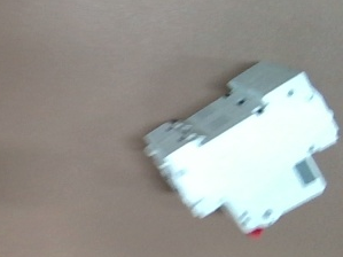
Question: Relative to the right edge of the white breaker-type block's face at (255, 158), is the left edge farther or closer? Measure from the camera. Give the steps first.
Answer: Normal (right, down, forward): [0.34, 0.31, -0.89]
Result: Closer

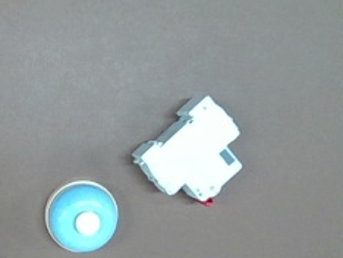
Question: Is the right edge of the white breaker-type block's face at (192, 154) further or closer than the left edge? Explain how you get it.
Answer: Normal (right, down, forward): [0.28, 0.03, -0.96]
Result: Further

